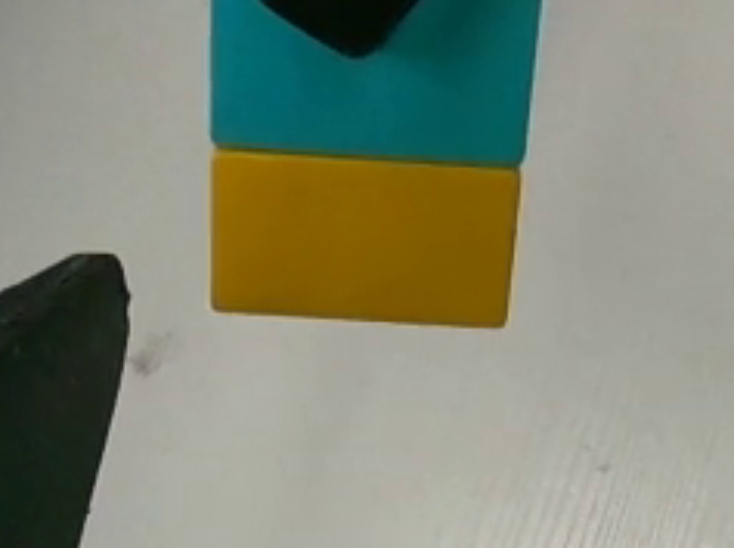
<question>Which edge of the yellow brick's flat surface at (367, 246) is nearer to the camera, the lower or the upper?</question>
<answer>the upper edge</answer>
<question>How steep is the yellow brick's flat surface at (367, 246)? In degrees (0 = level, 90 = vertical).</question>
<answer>47°</answer>
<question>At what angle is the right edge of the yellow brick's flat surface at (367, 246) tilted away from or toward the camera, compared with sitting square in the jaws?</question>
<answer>0°</answer>
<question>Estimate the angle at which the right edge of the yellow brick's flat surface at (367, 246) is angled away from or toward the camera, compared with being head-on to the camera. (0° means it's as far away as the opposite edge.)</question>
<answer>toward the camera by 5°</answer>
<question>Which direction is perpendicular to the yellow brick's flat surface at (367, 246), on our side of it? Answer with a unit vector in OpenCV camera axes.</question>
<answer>x=-0.08, y=0.44, z=-0.89</answer>
